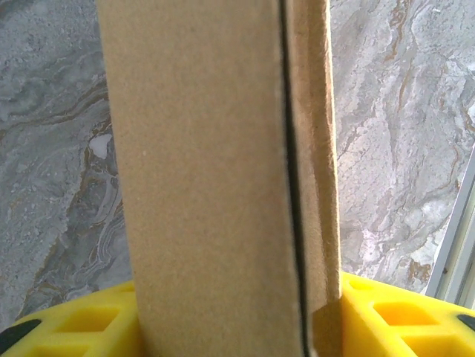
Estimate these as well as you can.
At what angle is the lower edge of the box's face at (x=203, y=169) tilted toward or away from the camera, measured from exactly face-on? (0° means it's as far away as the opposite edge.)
away by 6°
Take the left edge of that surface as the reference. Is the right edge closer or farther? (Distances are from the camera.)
closer
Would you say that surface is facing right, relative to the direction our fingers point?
no
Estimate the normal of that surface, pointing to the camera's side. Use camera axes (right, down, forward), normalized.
x=-0.22, y=0.14, z=-0.97
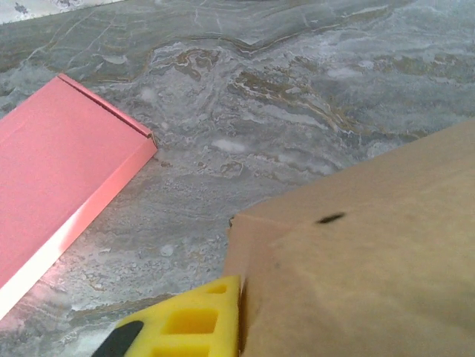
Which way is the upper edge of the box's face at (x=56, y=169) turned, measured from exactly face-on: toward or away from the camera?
away
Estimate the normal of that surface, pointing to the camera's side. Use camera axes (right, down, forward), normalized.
x=-0.02, y=-0.40, z=-0.92
